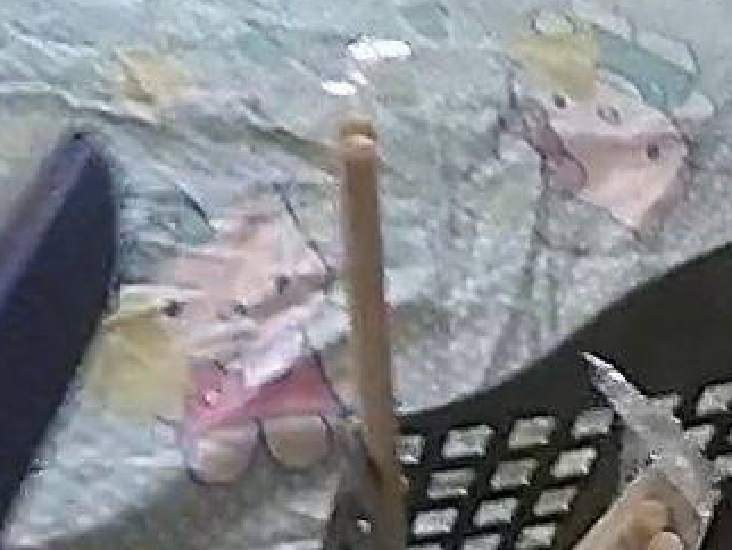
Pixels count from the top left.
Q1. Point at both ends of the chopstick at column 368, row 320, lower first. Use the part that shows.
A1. column 387, row 524 and column 353, row 114

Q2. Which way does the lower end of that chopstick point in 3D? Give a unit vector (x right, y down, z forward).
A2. x=0.05, y=0.80, z=0.60

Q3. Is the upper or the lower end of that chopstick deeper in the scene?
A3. lower

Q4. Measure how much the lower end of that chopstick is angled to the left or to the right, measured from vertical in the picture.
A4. 5 degrees right

